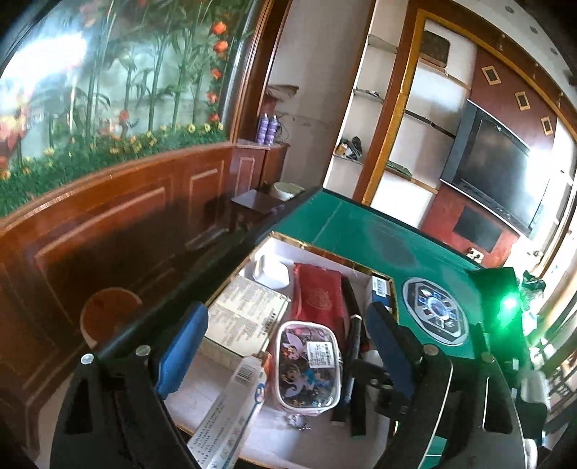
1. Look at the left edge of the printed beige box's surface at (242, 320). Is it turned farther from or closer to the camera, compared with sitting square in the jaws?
closer to the camera
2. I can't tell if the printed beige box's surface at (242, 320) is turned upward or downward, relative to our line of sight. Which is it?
upward
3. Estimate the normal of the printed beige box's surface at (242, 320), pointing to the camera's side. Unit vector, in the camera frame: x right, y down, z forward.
(0.24, -0.83, -0.50)
